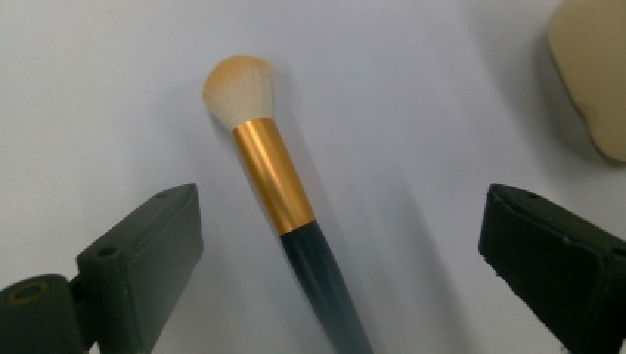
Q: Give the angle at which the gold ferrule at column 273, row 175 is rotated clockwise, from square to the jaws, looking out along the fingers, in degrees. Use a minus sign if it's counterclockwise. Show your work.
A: Ends: upper column 249, row 121; lower column 297, row 227
Axis, lower to upper (right, down, forward): (-0.42, -0.91, 0.05)
Fingers: (-0.01, -0.31, 0.95)
Result: -27
